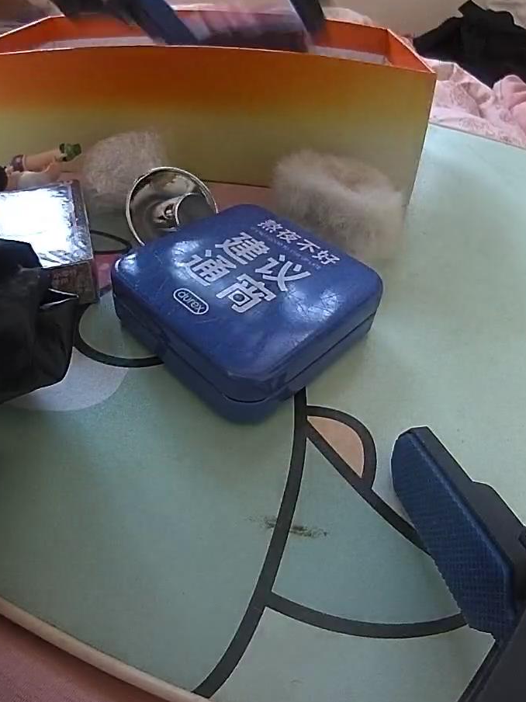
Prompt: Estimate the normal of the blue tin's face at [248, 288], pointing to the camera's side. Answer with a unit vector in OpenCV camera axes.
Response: x=0.10, y=-0.66, z=-0.75

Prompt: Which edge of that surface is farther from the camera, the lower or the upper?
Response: Upper

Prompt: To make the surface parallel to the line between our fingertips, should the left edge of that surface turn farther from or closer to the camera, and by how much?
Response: Turn it closer to the camera by 1°

